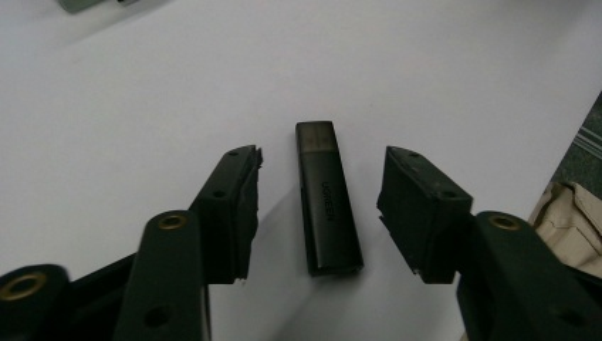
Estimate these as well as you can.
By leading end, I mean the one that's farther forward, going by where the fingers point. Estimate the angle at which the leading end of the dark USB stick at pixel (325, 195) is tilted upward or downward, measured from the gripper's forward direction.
42° up
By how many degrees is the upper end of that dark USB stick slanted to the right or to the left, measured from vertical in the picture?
8° left
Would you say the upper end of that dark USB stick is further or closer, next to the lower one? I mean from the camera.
further
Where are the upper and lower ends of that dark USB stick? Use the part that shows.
(315, 120) and (335, 274)
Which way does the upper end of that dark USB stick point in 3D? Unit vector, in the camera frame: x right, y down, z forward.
(-0.08, -0.86, 0.50)
